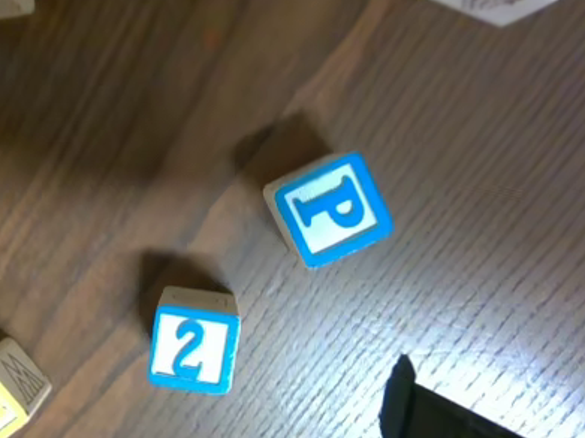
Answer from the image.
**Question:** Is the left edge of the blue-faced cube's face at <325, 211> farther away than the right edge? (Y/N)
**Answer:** N

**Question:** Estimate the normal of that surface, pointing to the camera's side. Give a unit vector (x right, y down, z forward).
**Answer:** x=0.16, y=0.09, z=-0.98

